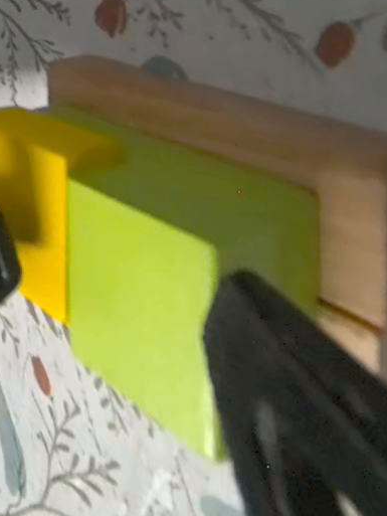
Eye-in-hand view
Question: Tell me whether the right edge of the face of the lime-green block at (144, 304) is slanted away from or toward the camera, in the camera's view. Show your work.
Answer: Normal (right, down, forward): (-0.62, 0.26, -0.74)
Result: Toward the camera

